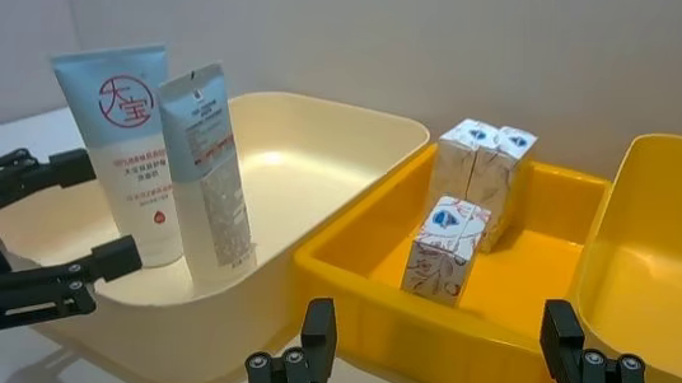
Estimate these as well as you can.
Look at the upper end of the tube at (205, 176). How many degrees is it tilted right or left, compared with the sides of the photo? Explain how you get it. Ends: upper (188, 65); lower (222, 283)
Result: 9 degrees left
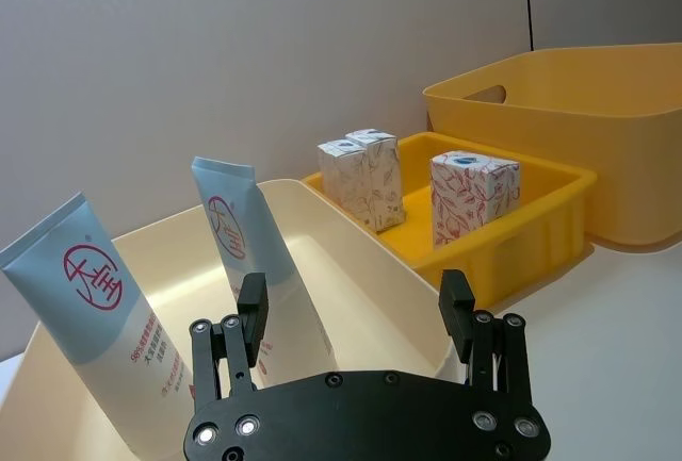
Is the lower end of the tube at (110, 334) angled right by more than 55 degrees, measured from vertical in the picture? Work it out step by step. Ends: lower (185, 455); upper (36, 211)
Result: No
